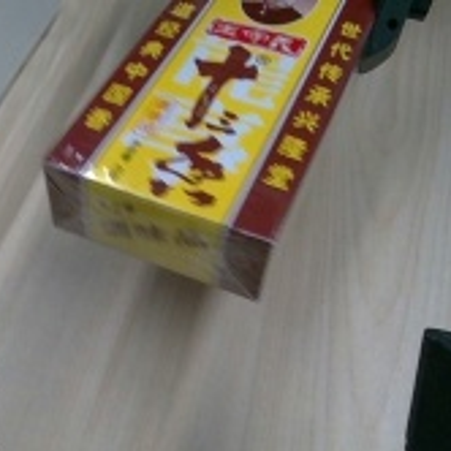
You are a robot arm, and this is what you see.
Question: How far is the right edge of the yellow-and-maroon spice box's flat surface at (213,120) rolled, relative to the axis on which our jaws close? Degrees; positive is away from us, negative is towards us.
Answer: -1

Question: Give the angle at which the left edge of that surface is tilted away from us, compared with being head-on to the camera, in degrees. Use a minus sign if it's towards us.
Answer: -6

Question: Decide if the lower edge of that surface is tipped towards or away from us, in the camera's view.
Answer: Towards

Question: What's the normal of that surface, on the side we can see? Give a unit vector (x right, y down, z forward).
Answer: x=0.09, y=-0.61, z=-0.79

